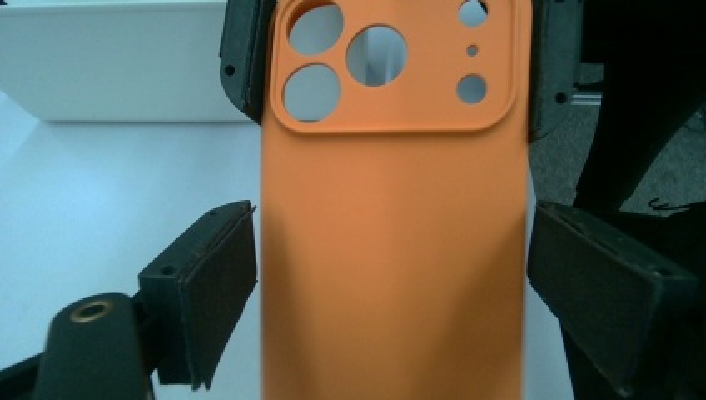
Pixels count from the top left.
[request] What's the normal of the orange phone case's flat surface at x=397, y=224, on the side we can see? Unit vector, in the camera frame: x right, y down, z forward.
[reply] x=-0.13, y=0.04, z=-0.99
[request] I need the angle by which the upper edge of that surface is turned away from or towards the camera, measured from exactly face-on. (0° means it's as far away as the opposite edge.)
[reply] Towards the camera by 6°.
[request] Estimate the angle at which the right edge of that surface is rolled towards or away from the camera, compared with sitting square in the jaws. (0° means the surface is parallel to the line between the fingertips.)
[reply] Towards the camera by 8°.
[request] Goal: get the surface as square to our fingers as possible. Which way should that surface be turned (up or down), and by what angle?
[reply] Turn it down by 15°.
